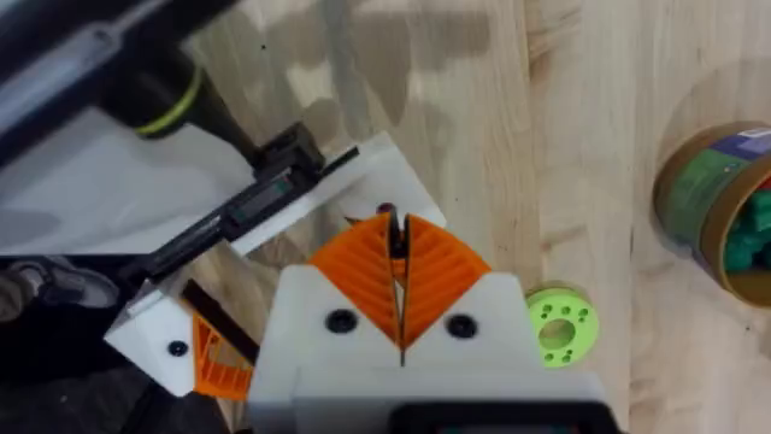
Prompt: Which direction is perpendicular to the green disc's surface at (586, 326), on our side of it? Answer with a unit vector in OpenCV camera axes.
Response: x=0.07, y=0.37, z=-0.93

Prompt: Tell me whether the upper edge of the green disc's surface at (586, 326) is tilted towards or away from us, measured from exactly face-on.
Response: towards

